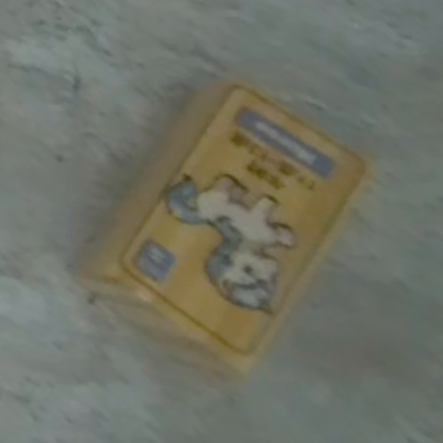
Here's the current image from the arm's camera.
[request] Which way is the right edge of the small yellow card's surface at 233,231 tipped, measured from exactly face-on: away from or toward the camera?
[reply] Away from the camera
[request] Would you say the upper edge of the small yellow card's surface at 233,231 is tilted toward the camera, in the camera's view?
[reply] Nope
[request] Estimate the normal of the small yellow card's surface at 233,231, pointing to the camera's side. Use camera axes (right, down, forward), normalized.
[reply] [0.47, -0.21, -0.86]
